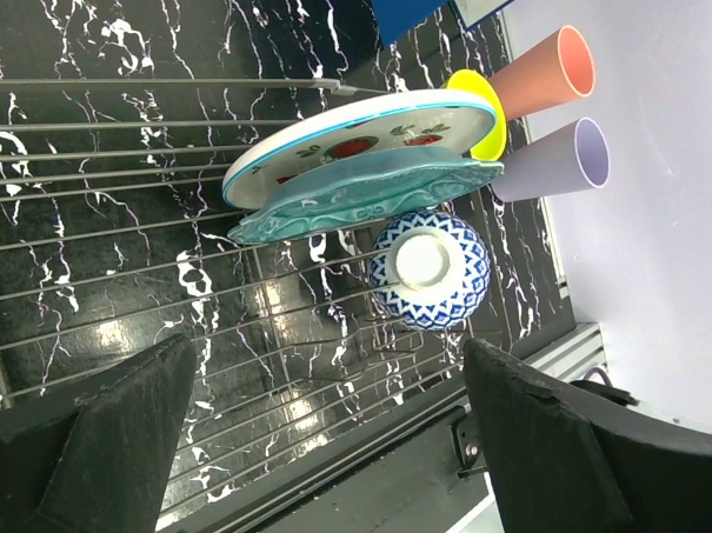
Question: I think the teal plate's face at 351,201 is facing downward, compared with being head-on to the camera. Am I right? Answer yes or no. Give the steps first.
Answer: Normal (right, down, forward): [0.30, 0.95, -0.09]
Result: yes

